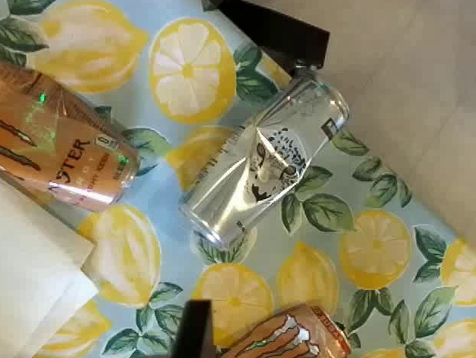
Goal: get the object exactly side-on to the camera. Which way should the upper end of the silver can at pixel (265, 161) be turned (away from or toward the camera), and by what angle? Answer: turn it toward the camera by 5°
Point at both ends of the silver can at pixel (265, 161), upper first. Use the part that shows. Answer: (333, 87) and (200, 232)
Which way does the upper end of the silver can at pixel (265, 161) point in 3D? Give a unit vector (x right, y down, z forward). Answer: [0.68, -0.73, 0.04]
